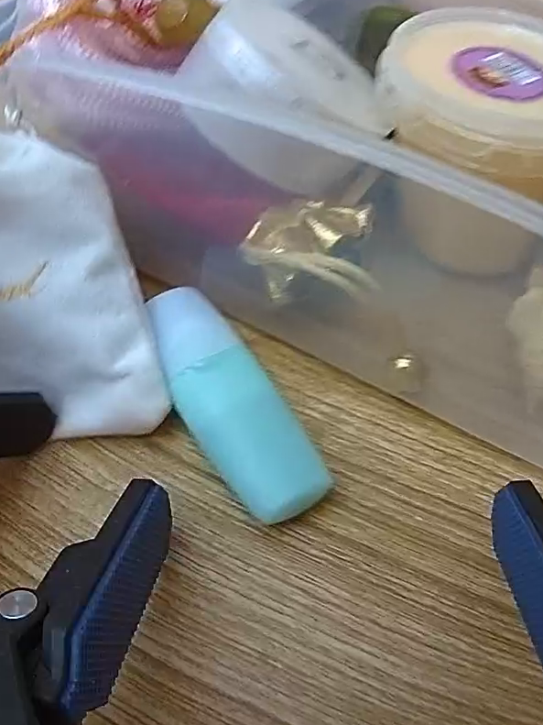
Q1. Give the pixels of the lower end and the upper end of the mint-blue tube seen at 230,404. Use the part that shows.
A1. 294,517 and 169,290

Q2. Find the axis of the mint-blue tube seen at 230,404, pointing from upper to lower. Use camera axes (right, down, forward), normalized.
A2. (0.48, 0.79, -0.39)

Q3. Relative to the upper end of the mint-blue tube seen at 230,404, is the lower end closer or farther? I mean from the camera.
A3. Closer.

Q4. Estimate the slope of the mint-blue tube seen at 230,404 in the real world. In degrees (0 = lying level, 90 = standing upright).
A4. 8°.

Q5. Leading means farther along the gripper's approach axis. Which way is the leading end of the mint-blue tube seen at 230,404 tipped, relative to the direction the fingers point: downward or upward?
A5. Up.

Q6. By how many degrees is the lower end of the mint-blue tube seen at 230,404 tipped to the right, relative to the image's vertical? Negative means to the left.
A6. 29

